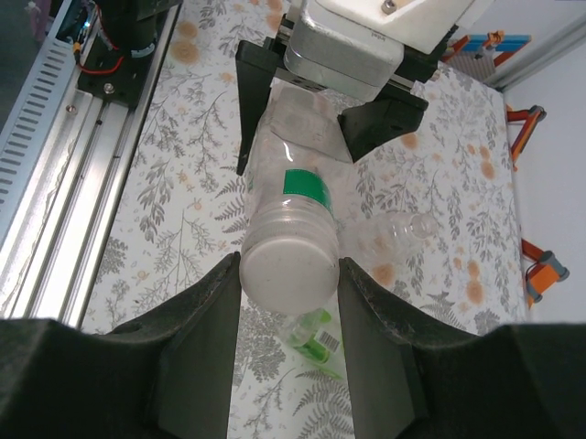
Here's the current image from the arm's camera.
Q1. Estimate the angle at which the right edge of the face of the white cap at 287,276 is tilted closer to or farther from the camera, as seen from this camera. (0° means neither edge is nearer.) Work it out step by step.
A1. Normal (right, down, forward): (-0.03, 0.49, -0.87)
Result: 3 degrees closer to the camera

